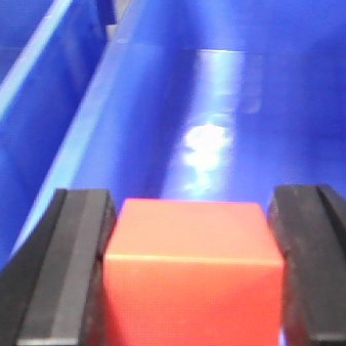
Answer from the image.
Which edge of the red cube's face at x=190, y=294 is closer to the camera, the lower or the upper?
upper
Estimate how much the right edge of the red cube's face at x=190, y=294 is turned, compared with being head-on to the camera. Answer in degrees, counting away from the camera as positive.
-1
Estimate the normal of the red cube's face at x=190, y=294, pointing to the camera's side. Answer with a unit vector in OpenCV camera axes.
x=-0.04, y=0.43, z=-0.90
